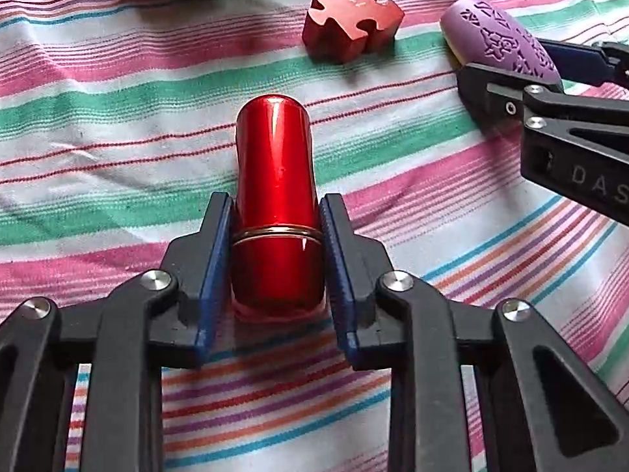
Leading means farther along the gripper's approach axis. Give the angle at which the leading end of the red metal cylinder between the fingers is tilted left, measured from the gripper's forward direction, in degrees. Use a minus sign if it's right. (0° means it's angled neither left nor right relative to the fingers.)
0
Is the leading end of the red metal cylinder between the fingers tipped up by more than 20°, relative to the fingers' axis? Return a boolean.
true
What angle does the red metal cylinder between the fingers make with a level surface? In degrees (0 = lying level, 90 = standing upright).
3°
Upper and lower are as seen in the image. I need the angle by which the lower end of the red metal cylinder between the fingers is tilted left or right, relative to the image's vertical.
right by 1°
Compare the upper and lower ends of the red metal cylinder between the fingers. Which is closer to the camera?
the lower end
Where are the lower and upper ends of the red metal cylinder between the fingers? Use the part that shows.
(x=278, y=322) and (x=275, y=93)
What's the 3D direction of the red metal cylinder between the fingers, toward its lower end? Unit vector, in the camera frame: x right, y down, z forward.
[0.06, 0.95, -0.32]
